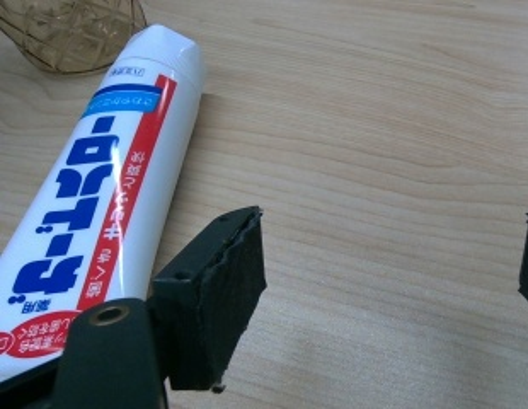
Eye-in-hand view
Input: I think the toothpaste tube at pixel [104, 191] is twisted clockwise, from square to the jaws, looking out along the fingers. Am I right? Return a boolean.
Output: true
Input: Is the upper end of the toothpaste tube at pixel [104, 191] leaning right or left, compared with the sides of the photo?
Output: right
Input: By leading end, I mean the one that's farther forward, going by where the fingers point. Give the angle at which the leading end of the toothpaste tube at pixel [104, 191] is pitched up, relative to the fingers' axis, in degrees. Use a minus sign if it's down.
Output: 47
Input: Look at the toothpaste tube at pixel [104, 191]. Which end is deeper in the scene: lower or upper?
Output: upper
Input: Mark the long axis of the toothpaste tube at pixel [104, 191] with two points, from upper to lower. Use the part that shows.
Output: [179, 33] and [11, 381]
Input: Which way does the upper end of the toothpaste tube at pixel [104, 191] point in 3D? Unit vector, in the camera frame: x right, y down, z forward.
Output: (0.22, -0.89, 0.40)
